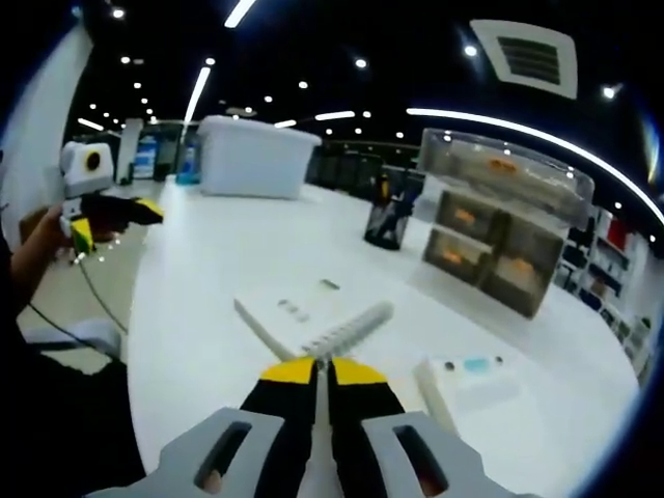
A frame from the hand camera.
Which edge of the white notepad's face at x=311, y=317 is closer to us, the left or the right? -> The left edge
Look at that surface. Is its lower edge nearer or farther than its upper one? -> Nearer
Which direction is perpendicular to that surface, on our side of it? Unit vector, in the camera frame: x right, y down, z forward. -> (0.17, -0.93, -0.32)
